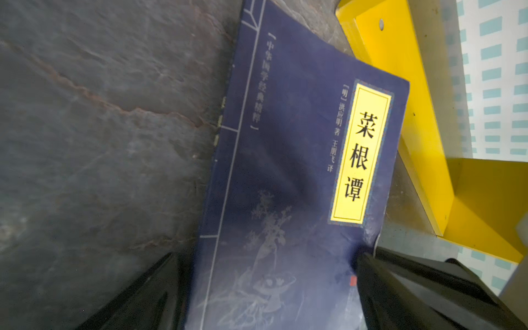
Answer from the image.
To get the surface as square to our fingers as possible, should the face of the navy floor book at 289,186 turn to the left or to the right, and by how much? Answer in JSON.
{"turn": "left", "degrees": 25}

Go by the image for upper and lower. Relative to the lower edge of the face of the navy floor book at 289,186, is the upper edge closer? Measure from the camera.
Yep

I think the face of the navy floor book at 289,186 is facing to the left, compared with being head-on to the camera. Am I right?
Nope

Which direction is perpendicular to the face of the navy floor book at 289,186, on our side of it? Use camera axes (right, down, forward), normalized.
x=0.40, y=0.10, z=-0.91

